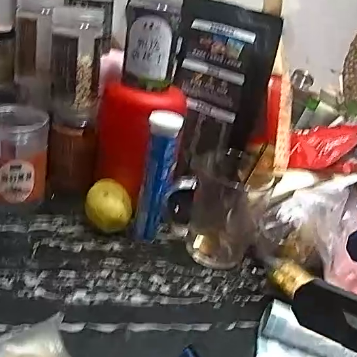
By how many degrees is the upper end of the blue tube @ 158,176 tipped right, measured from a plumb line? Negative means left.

-1

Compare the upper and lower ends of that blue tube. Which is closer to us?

upper

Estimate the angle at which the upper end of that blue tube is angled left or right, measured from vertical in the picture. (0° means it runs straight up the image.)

right by 11°

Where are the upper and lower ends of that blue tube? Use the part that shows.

169,111 and 144,241

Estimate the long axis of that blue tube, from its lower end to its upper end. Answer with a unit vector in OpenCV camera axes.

x=0.20, y=-0.88, z=-0.42

